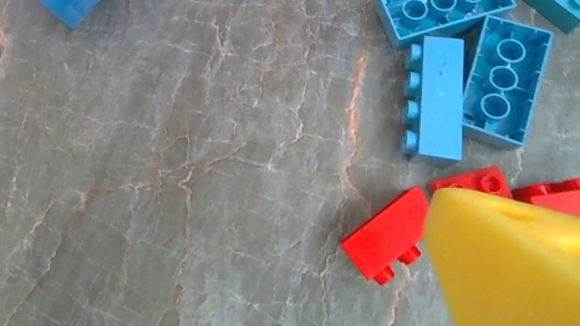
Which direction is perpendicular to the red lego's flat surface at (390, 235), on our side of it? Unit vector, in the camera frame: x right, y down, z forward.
x=-0.02, y=-0.17, z=-0.98
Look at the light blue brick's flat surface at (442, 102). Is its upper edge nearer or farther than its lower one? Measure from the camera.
Farther.
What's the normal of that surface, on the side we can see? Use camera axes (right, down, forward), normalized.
x=-0.06, y=-0.11, z=-0.99
